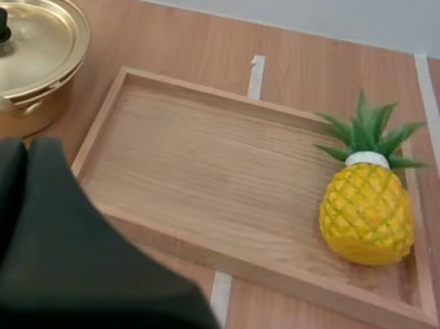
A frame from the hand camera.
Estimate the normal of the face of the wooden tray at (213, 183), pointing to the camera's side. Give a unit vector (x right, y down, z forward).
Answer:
[0.16, -0.59, -0.79]
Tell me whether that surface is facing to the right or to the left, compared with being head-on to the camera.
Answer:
Right
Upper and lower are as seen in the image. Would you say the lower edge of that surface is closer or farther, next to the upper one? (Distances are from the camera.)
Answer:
Closer
